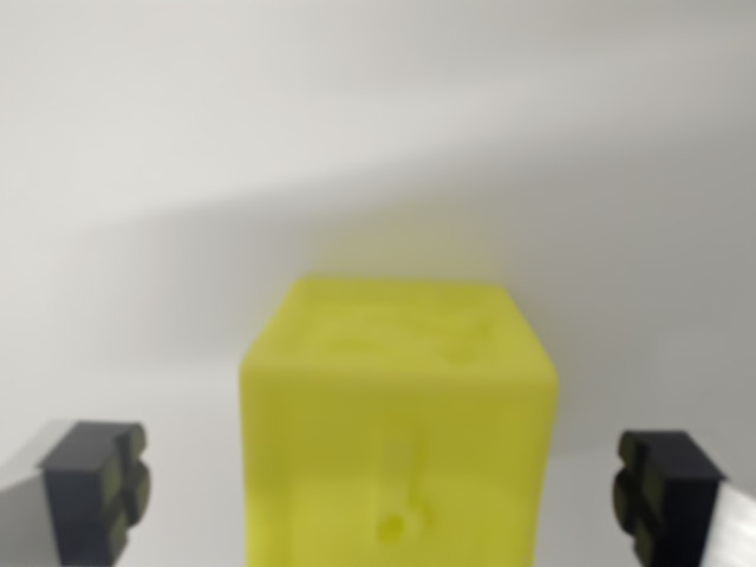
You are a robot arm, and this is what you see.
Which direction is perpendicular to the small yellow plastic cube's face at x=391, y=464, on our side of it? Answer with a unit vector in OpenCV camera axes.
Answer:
(0.01, 0.30, -0.95)
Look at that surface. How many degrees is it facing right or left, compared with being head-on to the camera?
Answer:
right by 2 degrees
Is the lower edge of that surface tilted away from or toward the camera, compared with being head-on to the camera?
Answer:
away from the camera
